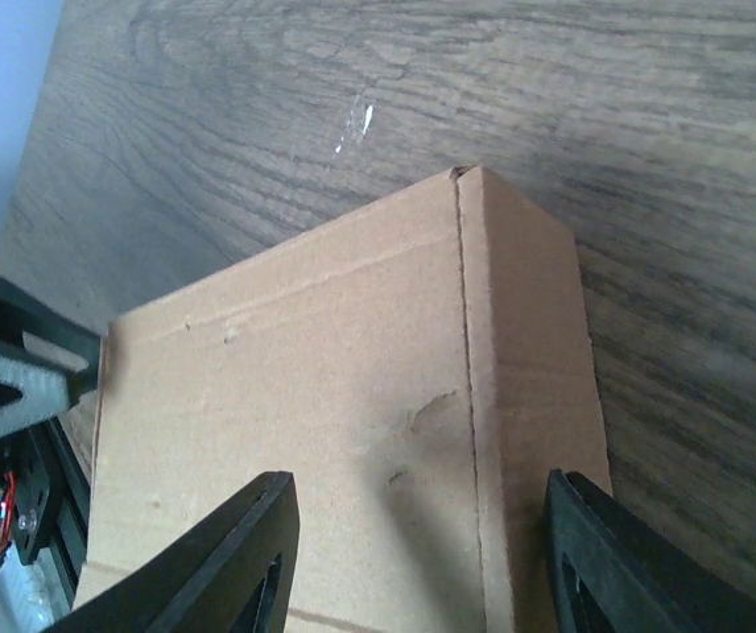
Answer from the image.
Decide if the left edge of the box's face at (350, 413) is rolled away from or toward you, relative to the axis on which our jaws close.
Away
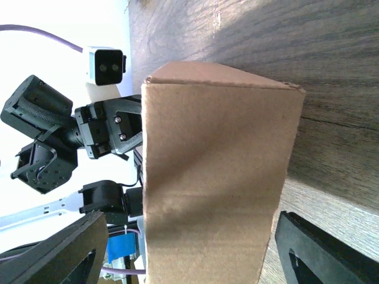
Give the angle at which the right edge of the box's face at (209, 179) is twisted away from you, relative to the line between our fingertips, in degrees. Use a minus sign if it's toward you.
2
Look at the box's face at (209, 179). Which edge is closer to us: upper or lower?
Upper
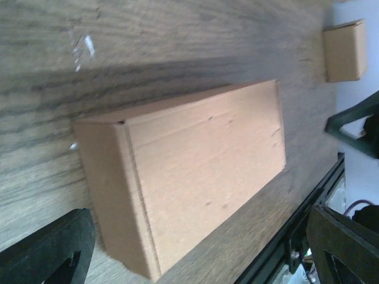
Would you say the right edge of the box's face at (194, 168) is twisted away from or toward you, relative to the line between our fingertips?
Away
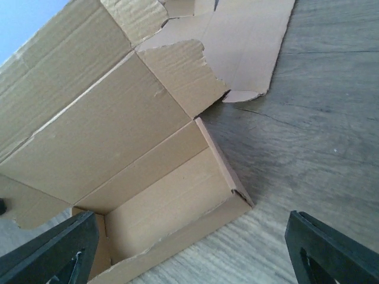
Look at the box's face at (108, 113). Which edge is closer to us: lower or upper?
Upper
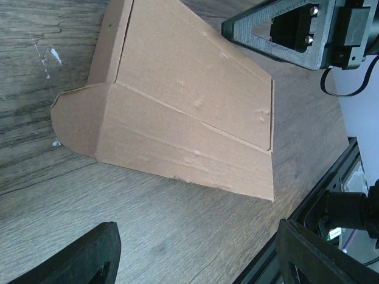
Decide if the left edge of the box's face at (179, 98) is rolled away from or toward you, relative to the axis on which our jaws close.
Toward
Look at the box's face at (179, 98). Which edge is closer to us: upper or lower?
Lower
